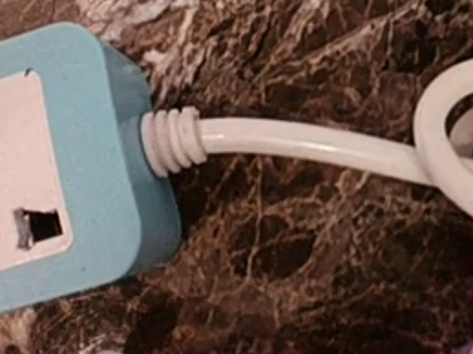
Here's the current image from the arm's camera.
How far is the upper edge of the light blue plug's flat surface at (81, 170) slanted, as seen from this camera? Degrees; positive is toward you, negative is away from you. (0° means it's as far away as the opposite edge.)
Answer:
-2
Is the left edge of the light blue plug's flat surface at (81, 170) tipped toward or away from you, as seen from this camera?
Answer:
Away from me
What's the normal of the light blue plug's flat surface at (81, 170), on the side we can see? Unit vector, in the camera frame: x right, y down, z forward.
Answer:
x=-0.14, y=-0.03, z=-0.99
